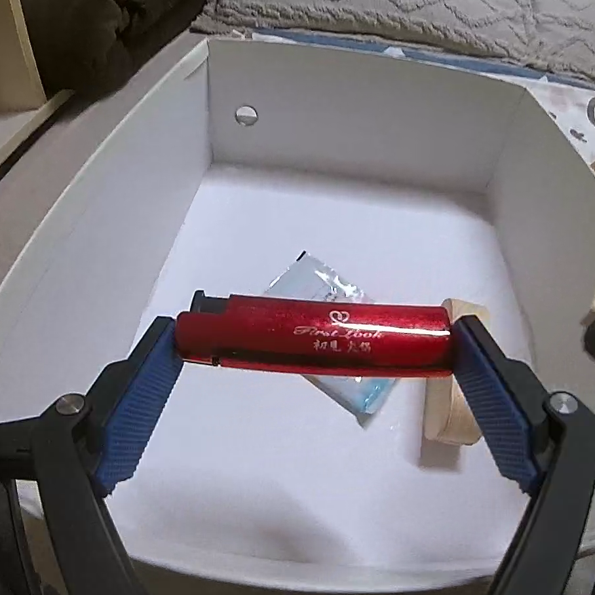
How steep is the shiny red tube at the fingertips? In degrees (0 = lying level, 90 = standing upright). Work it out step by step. Ends: right (453,344); left (175,324)
Axis, left to right (right, down, forward): [1.00, 0.08, -0.02]
Up: [0.06, -0.58, -0.82]
Result: 2°
